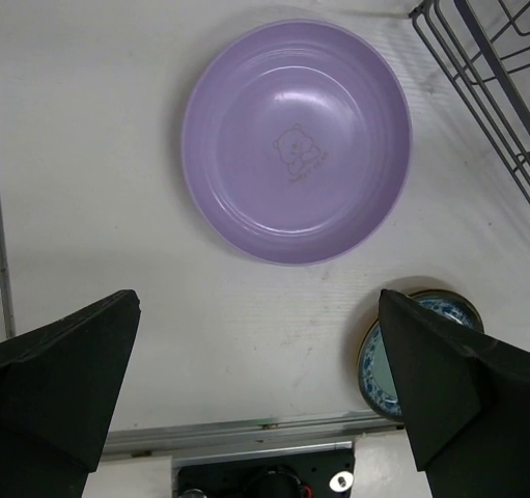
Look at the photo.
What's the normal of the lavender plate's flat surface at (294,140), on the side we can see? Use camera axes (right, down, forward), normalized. [0.19, 0.22, -0.96]
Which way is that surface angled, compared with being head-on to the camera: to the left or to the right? Right.
